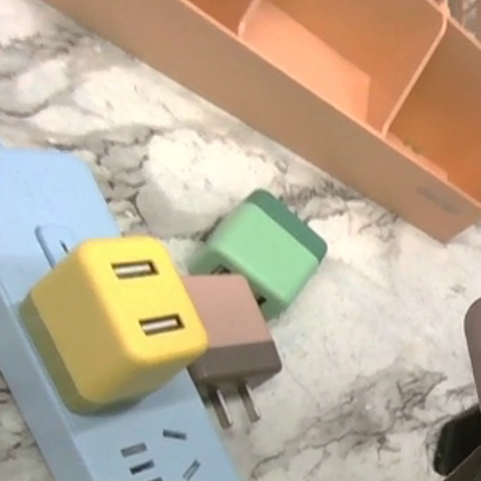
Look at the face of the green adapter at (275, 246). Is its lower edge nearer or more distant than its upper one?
Nearer.
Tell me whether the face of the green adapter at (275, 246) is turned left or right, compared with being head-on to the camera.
Right.
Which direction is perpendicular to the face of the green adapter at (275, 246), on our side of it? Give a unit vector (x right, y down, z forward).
(0.46, -0.44, -0.77)
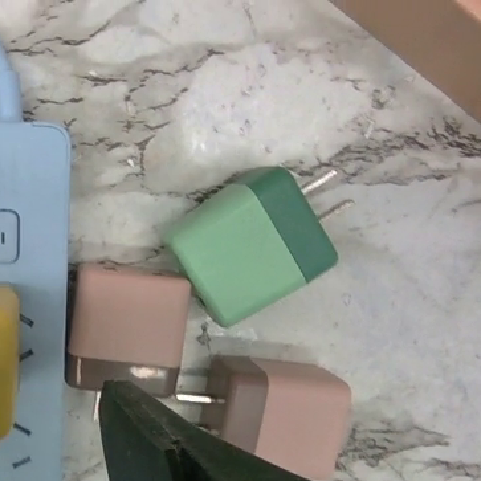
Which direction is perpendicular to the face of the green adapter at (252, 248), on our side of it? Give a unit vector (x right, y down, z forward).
(0.26, 0.11, -0.96)
